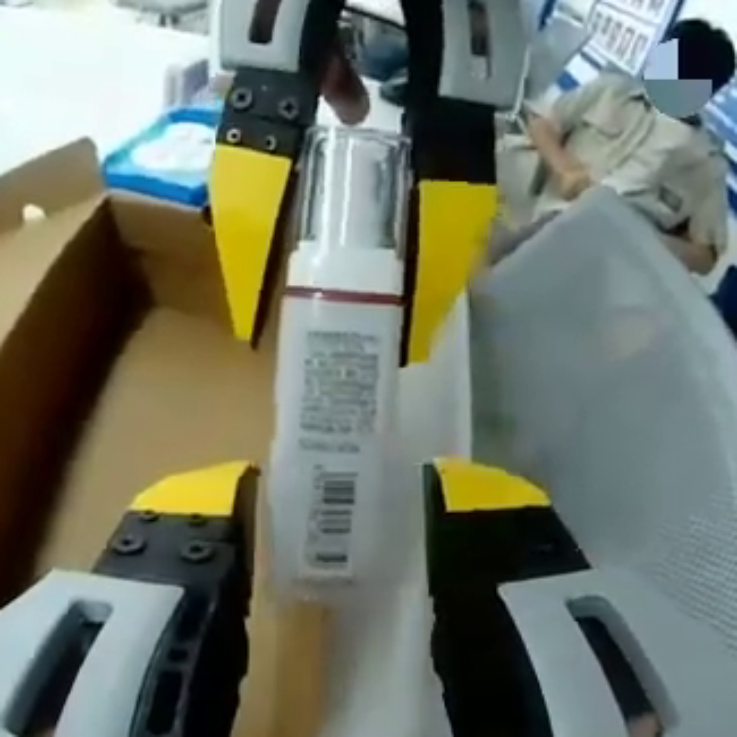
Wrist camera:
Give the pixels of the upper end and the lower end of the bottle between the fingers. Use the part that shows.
(360, 129) and (321, 601)

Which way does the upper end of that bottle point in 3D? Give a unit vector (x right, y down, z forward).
x=0.08, y=-1.00, z=-0.05

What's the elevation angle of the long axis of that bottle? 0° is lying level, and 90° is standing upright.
40 deg.

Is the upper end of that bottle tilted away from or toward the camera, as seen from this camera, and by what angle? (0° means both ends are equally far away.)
4 deg toward.

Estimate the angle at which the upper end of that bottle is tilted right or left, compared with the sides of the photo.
5 deg right.

